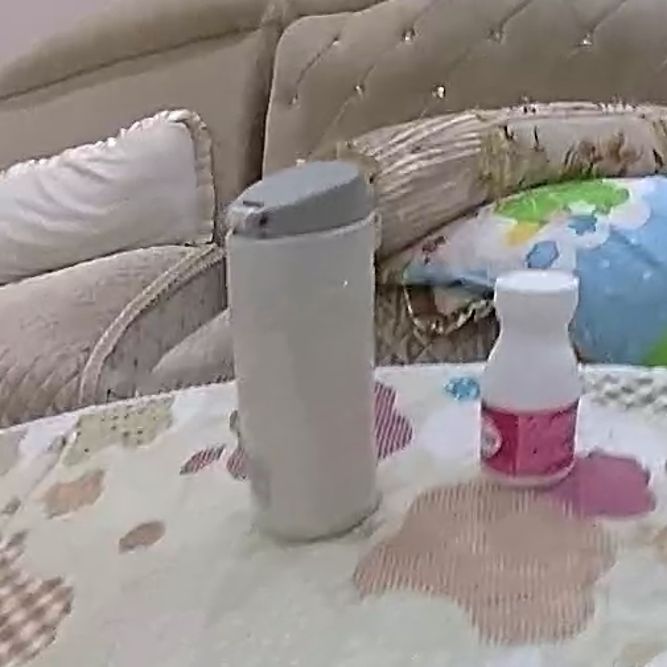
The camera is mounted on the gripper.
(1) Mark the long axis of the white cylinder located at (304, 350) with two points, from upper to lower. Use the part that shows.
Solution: (308, 165) and (313, 538)
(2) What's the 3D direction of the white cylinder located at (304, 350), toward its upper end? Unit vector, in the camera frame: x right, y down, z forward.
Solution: x=-0.04, y=-0.93, z=-0.37
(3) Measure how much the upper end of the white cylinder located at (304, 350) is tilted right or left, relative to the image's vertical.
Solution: 1° left
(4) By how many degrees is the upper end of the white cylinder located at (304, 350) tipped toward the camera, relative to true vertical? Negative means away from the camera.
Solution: 2
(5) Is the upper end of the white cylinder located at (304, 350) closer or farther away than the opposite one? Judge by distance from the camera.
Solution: closer
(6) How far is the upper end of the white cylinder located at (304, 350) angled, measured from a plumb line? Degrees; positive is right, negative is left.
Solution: 3
